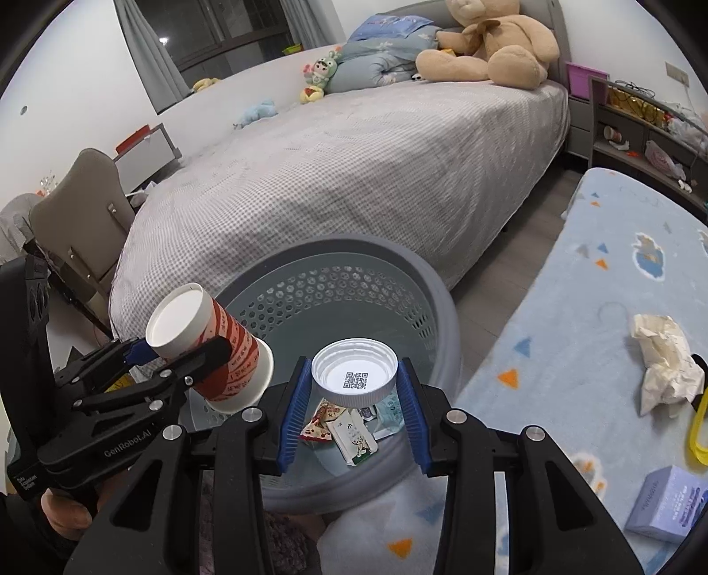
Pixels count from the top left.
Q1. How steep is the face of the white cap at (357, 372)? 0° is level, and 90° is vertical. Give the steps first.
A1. Normal (right, down, forward): (-0.20, -0.80, -0.56)
Up: (-0.26, -0.66, -0.70)
Result: 12°

